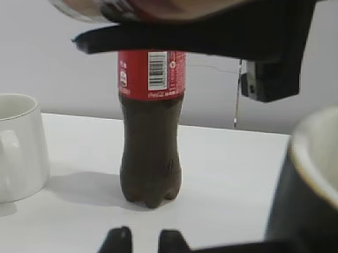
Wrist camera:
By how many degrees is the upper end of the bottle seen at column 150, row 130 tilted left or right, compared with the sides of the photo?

1 deg right

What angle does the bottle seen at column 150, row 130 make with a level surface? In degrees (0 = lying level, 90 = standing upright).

90 deg

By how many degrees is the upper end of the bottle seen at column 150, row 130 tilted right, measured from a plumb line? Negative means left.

0

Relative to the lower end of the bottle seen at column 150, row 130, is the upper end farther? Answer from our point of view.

no

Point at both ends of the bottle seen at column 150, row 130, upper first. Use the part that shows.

column 152, row 50 and column 149, row 208

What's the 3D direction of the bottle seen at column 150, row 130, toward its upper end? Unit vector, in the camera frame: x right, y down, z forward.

[0.03, -0.93, -0.38]

